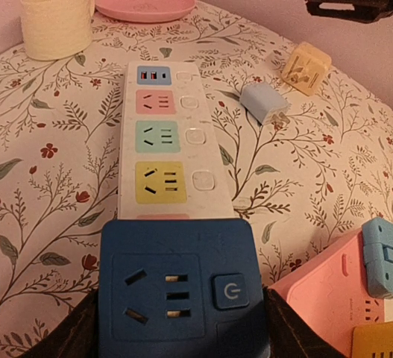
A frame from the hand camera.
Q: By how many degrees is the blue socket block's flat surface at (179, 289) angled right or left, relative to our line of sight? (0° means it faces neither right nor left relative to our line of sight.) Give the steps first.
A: Normal (right, down, forward): (0.19, -0.55, -0.81)
Result: 8° right
